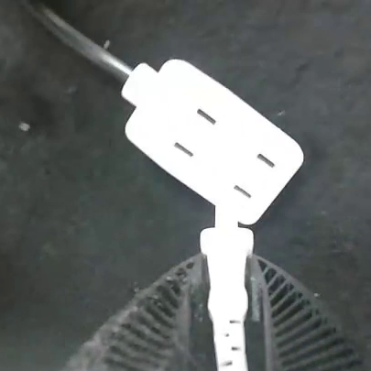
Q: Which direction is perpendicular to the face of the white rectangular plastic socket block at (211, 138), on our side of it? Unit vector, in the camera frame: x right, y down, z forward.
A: (-0.17, 0.19, -0.97)
